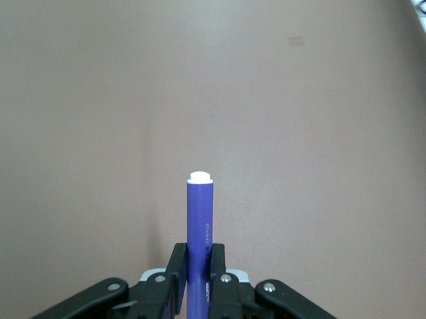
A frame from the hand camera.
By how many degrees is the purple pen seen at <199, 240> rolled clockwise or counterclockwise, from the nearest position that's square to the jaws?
1° CW
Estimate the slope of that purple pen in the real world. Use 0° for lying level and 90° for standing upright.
16°
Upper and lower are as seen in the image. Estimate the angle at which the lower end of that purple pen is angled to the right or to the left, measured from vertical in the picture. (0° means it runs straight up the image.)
0°
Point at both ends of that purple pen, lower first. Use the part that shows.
<199, 318> and <199, 171>
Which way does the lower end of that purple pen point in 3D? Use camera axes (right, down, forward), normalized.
[0.00, 1.00, -0.02]
